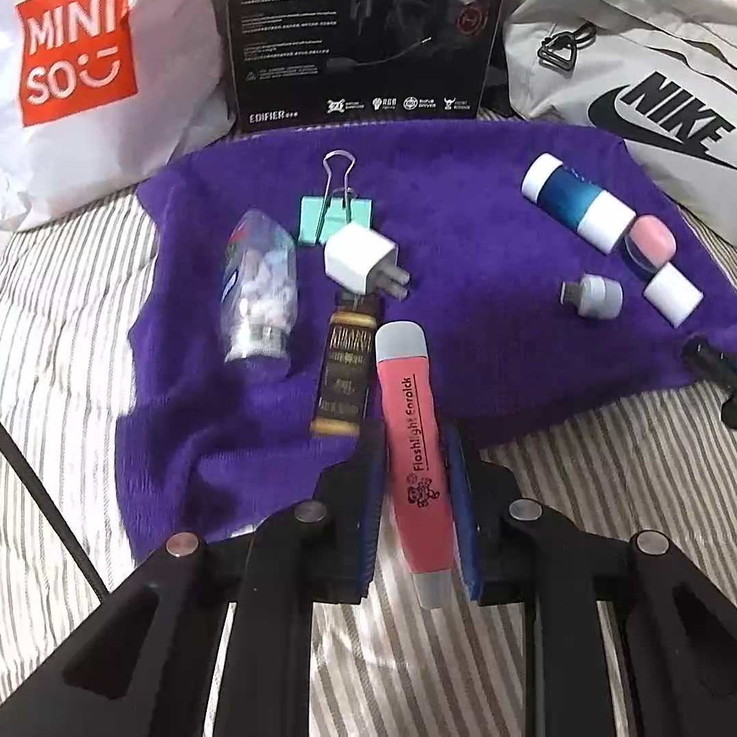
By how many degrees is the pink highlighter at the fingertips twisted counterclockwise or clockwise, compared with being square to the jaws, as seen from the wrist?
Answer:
CCW by 11°.
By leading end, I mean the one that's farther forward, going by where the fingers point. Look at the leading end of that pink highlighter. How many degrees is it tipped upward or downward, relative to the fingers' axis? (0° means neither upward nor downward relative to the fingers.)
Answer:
Up by 51°.
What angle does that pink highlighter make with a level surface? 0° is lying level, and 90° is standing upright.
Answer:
7°.
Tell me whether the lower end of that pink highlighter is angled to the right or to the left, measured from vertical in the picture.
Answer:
Right.
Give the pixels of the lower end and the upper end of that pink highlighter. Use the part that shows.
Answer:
column 439, row 608 and column 396, row 321
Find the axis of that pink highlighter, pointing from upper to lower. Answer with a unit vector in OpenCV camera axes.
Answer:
(0.10, 0.94, -0.32)
